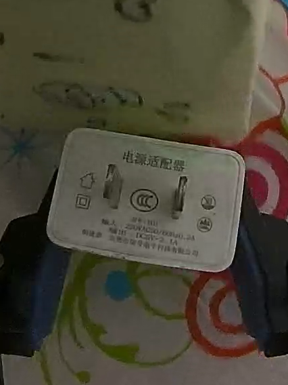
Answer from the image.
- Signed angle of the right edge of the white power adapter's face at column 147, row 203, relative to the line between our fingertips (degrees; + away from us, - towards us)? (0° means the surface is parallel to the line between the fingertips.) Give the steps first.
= Normal (right, down, forward): x=-0.08, y=-0.10, z=-0.99
Line between the fingertips: x=1.00, y=0.00, z=0.00
Result: -5
